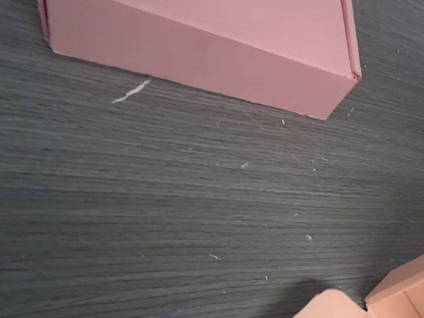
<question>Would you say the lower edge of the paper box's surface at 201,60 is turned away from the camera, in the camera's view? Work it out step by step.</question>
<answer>Normal (right, down, forward): x=0.08, y=0.88, z=-0.47
Result: yep</answer>
